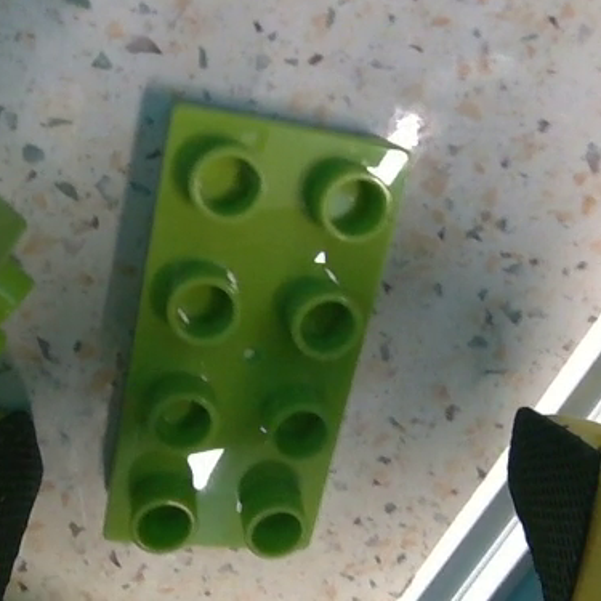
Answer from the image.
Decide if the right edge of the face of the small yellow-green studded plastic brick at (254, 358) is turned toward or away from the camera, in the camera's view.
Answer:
Away from the camera.
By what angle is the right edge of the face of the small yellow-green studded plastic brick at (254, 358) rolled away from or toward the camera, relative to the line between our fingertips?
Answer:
Away from the camera by 11°.
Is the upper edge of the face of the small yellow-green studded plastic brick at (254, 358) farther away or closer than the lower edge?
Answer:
Closer.
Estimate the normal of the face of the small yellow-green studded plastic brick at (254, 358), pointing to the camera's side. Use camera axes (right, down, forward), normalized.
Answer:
(0.22, 0.39, -0.89)
